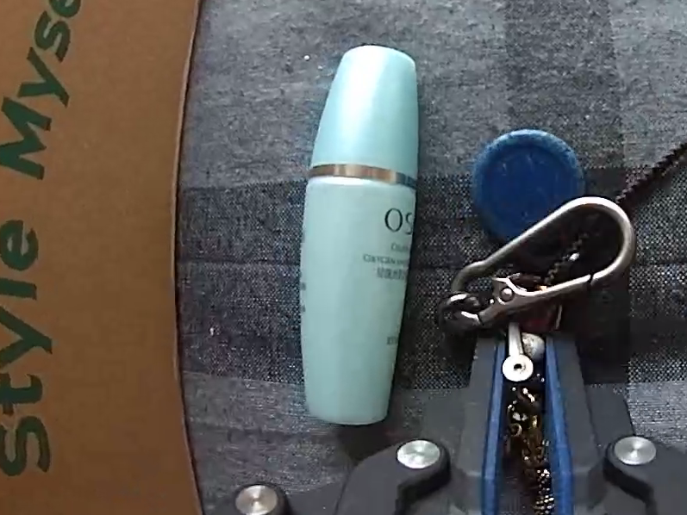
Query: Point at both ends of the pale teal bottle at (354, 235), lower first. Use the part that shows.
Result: (345, 425) and (378, 45)
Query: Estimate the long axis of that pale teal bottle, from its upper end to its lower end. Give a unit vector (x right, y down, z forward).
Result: (-0.09, 1.00, -0.02)
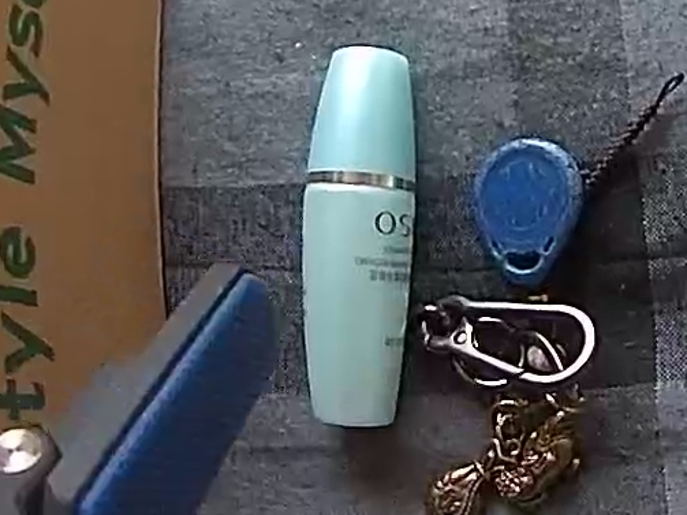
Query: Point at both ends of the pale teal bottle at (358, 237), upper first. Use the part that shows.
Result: (373, 47) and (352, 426)
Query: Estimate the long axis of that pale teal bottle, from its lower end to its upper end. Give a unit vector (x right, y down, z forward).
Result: (0.07, -1.00, 0.04)
